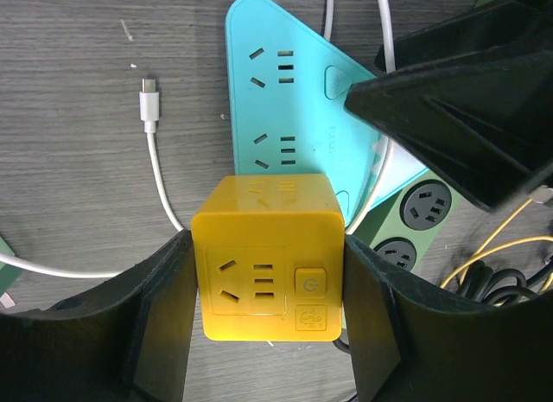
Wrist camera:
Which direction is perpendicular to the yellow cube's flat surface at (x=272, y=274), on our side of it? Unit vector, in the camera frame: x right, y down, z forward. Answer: (-0.07, 0.26, -0.96)
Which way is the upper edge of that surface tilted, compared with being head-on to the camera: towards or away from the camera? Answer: towards the camera
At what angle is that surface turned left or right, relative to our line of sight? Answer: 5 deg left
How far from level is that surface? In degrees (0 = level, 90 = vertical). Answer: 17 deg
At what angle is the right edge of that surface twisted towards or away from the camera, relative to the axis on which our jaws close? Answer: 4 deg towards the camera
